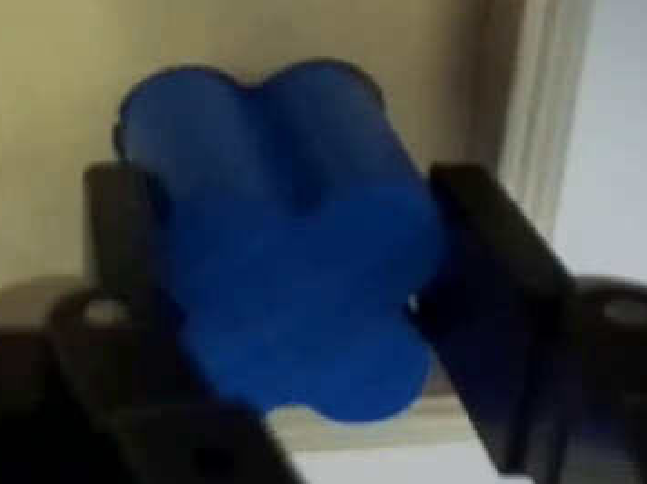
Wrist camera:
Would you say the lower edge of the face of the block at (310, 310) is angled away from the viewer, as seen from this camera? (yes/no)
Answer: yes
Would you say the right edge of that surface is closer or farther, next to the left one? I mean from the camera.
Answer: farther
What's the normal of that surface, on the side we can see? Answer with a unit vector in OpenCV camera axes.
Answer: (0.36, 0.43, -0.83)
